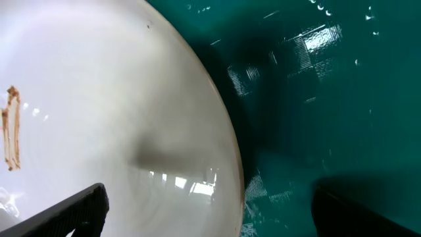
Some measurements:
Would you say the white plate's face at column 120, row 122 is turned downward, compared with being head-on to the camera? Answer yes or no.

Yes.

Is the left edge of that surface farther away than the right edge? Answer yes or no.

Yes.

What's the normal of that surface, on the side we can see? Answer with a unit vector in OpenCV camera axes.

[-0.25, 0.21, -0.95]

